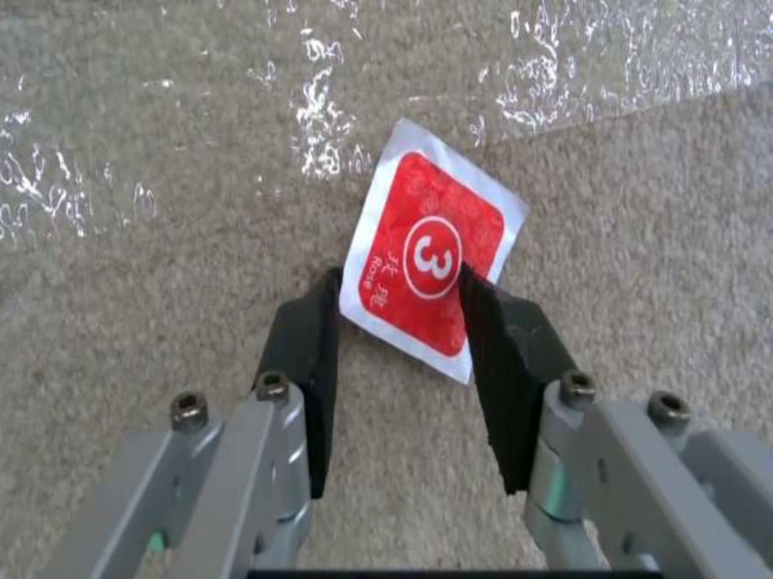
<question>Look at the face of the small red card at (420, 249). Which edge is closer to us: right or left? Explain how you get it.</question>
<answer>Normal (right, down, forward): x=0.27, y=0.09, z=-0.96
Result: Left</answer>
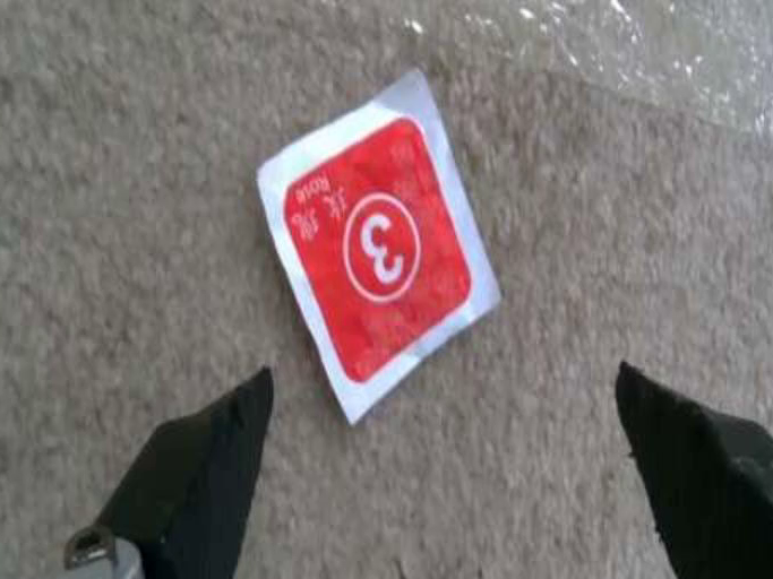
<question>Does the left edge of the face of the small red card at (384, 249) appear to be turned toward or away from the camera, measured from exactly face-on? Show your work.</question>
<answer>Normal (right, down, forward): x=0.35, y=-0.04, z=-0.93
Result: Toward</answer>
